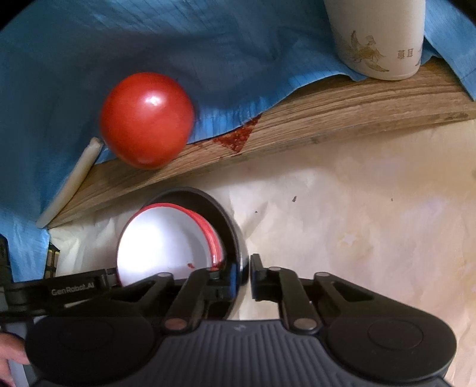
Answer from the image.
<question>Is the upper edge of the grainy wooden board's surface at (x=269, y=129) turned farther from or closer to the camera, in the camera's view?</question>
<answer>farther</answer>
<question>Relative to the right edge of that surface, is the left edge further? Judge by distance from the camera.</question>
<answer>yes</answer>
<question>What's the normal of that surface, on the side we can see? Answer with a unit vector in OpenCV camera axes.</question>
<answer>x=-0.43, y=-0.21, z=-0.88</answer>
